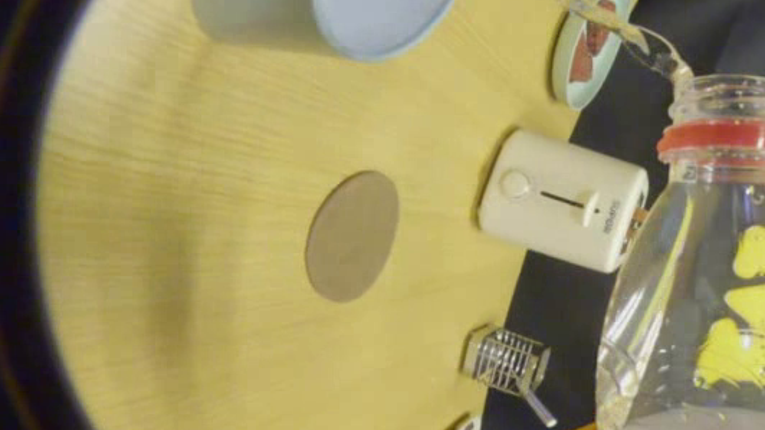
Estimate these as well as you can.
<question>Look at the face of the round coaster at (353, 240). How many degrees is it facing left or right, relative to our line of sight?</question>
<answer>right by 52°</answer>
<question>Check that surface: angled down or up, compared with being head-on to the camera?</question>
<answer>down</answer>
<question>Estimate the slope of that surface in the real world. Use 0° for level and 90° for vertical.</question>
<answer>1°</answer>
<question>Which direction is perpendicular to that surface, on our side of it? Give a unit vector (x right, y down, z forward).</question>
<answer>(0.78, 0.31, -0.55)</answer>
